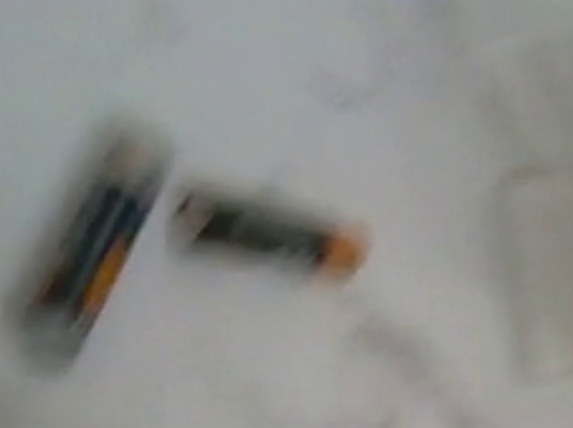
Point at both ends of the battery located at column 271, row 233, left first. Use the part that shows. column 174, row 209 and column 365, row 256
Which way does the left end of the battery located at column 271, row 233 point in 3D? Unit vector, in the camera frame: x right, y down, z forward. (-0.74, -0.18, -0.65)
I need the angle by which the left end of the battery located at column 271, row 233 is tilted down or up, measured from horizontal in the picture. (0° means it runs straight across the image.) 14° up
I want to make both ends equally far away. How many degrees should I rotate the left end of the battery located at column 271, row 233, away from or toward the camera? turn it 40° away from the camera
